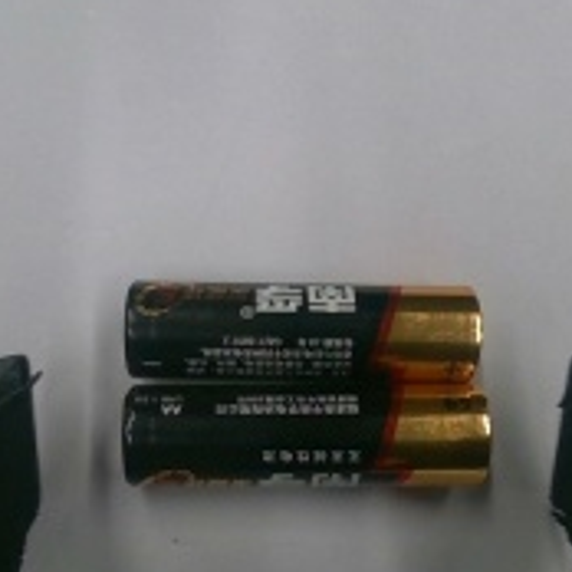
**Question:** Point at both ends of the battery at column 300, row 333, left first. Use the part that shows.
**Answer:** column 126, row 330 and column 481, row 335

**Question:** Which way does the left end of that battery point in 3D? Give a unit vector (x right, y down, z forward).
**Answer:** [-1.00, -0.02, -0.04]

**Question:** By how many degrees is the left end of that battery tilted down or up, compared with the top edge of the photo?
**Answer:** 1° up

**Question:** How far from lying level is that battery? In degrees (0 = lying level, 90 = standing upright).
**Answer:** 0°

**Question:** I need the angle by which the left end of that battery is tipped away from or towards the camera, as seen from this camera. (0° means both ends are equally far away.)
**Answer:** 4° towards

